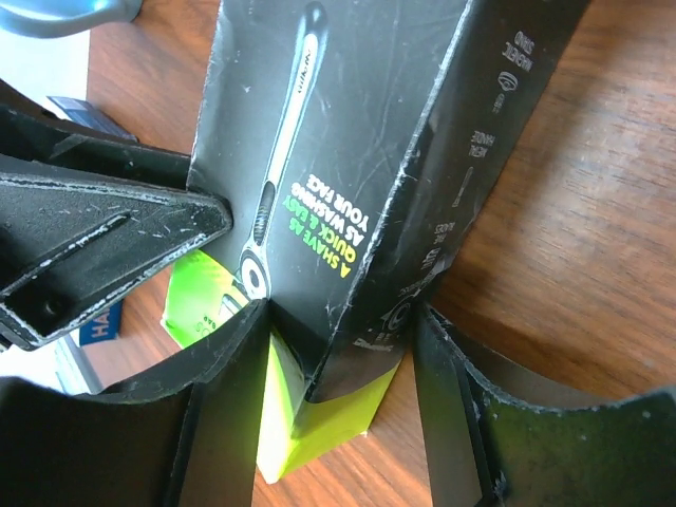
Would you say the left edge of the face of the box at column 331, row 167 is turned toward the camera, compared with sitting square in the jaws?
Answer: No
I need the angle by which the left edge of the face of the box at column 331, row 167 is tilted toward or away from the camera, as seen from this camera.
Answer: Away from the camera by 44°
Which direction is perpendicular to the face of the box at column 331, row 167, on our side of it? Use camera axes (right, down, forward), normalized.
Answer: (-0.68, 0.08, -0.73)
